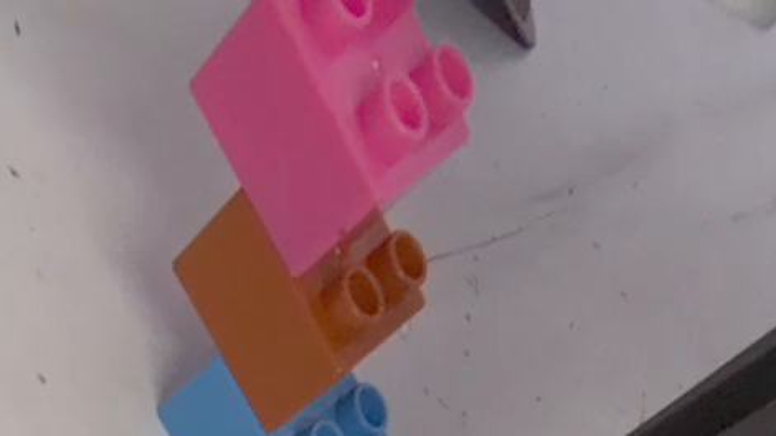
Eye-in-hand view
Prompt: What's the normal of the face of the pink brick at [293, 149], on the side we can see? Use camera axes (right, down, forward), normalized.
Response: [-0.49, 0.13, -0.86]

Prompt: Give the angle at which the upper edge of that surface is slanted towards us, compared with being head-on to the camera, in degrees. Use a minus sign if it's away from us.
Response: 7

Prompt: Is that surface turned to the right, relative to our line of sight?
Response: no

